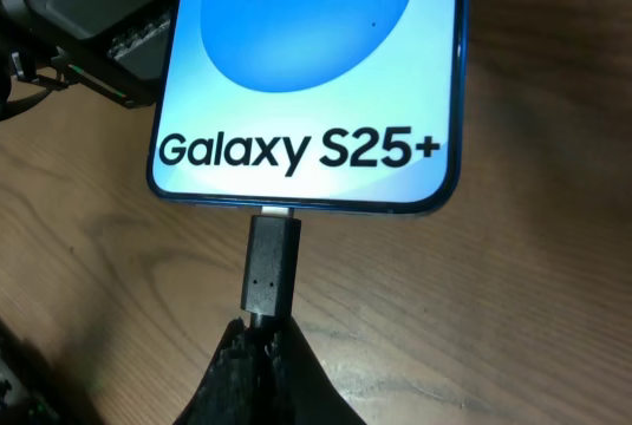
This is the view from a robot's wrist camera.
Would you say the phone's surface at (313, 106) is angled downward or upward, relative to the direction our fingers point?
Upward.
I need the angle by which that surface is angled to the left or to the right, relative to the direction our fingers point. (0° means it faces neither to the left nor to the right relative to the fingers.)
To the left by 26°.
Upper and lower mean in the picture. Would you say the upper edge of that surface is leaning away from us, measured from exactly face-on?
Yes.
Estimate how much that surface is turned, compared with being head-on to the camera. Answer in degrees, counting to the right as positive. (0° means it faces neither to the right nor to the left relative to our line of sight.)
-15
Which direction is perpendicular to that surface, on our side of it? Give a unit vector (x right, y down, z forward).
[-0.23, -0.12, -0.97]
